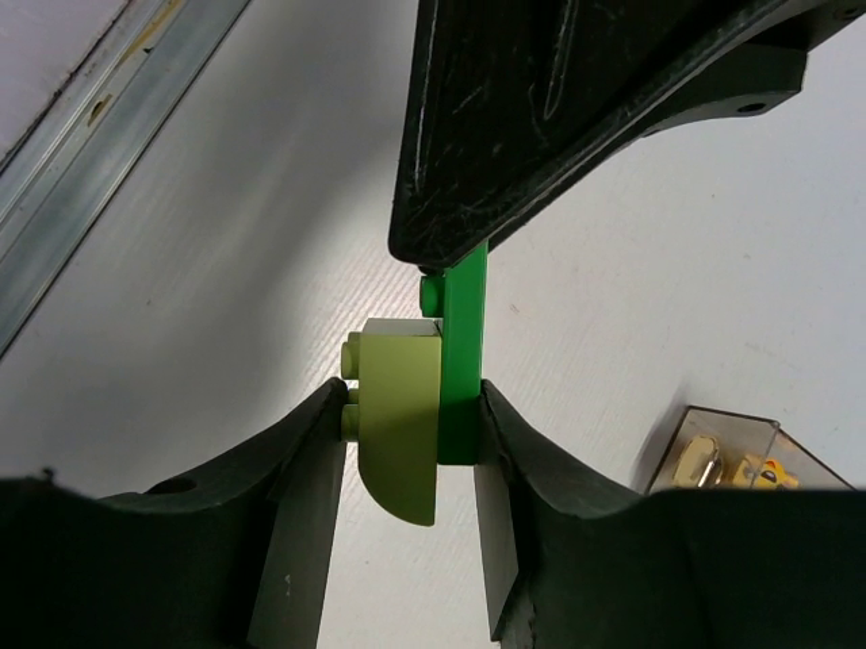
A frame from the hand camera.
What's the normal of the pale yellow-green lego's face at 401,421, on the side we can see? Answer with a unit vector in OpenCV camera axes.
x=0.02, y=0.11, z=-0.99

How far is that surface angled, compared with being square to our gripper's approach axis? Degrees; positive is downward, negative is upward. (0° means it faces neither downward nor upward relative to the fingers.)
-44

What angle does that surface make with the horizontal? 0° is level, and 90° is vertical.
20 deg.

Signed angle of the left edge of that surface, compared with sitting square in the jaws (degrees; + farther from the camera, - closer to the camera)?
-1

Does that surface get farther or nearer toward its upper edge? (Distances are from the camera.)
Nearer.

